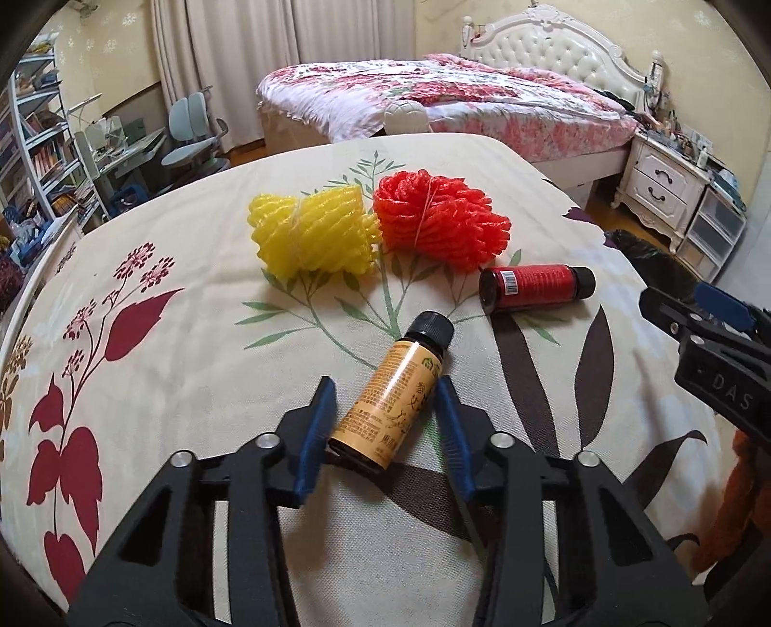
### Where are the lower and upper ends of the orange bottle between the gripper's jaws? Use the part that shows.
(x=351, y=468) and (x=442, y=314)

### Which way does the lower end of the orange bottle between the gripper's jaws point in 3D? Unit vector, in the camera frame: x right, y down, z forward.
[-0.48, 0.66, -0.58]

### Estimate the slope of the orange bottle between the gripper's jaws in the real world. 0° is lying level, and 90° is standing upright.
3 degrees.

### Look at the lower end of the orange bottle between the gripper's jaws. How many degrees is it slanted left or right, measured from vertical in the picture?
31 degrees left.

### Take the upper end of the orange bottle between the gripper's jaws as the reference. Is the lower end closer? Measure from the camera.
Yep.

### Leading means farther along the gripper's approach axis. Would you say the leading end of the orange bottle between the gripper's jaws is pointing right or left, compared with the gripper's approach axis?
Right.

